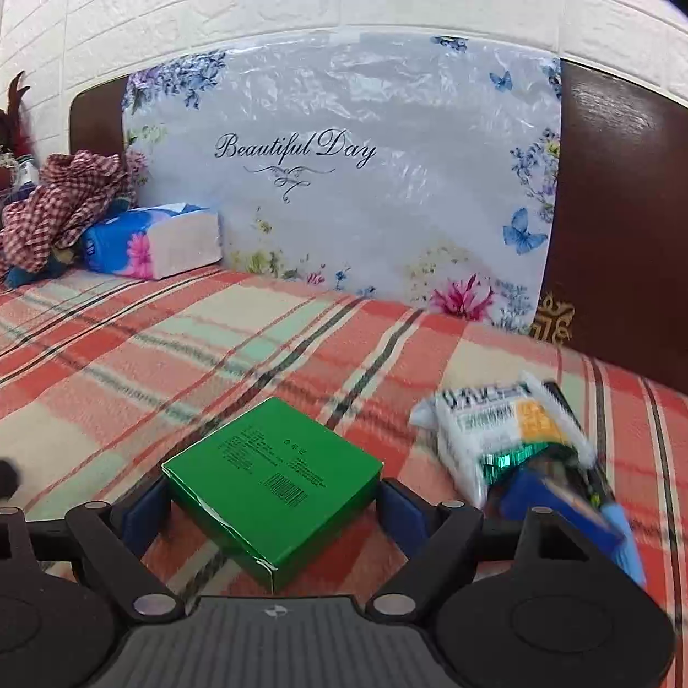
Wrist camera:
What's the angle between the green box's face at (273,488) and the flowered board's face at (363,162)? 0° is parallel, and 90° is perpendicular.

83 degrees

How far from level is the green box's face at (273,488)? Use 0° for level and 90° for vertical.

4 degrees

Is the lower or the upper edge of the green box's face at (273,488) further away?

upper

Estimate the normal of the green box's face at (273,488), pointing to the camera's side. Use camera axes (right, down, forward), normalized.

[0.12, -0.84, -0.53]

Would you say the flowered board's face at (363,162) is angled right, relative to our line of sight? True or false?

false

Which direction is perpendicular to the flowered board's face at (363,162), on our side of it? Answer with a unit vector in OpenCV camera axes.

[-0.39, 0.35, -0.85]

